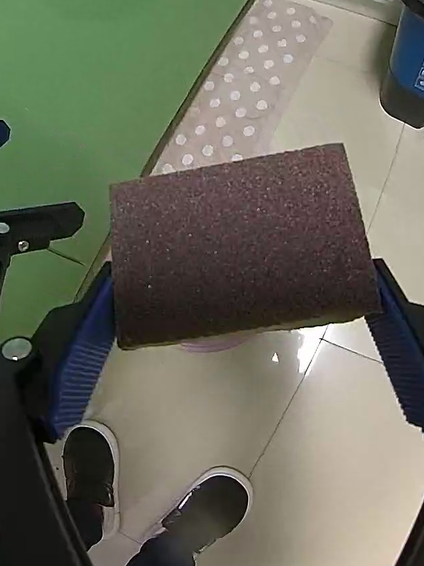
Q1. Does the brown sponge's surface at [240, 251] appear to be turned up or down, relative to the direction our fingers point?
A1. up

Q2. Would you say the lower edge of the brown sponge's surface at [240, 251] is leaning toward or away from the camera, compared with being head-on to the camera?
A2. toward

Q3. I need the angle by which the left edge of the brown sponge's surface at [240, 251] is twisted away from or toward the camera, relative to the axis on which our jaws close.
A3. 5 deg away

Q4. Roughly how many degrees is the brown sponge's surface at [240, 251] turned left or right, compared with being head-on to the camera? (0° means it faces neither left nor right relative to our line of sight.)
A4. 5 deg left

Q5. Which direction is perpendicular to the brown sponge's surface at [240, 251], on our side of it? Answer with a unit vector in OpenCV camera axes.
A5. [-0.16, -0.13, -0.98]

